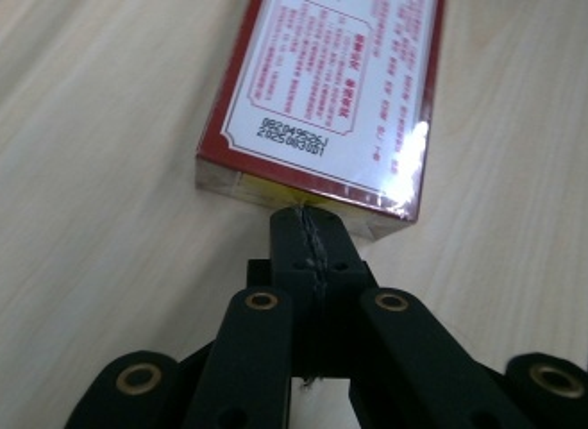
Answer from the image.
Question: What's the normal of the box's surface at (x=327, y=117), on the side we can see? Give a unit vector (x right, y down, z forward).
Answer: [0.25, -0.24, -0.94]

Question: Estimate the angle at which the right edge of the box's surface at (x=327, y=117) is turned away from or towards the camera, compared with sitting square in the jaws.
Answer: away from the camera by 11°

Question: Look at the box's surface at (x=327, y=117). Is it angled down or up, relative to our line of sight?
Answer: up

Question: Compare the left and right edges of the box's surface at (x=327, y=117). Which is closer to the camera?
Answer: the left edge

